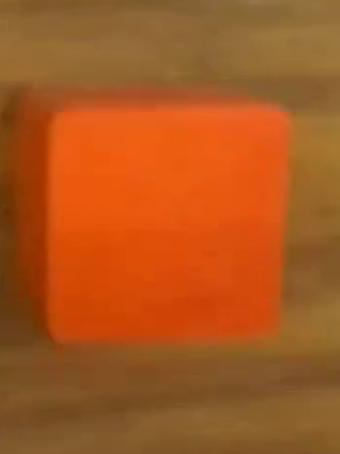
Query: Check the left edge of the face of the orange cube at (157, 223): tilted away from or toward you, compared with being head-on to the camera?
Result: toward
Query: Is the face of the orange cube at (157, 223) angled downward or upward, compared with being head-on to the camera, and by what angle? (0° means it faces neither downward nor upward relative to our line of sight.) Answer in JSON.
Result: {"direction": "down", "degrees": 12}
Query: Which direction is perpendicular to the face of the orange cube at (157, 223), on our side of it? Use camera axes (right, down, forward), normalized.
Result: [0.16, 0.20, -0.97]
